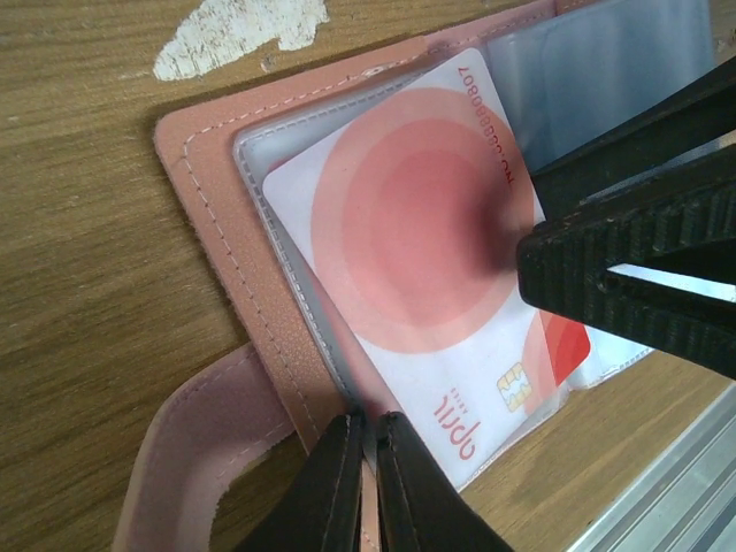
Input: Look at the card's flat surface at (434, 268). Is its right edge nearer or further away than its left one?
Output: further away
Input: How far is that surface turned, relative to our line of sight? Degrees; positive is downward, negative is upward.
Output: 7
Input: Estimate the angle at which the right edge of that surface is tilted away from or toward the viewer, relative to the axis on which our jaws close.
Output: away by 26°
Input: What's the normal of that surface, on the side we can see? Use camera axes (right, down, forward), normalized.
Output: x=0.44, y=0.11, z=-0.89
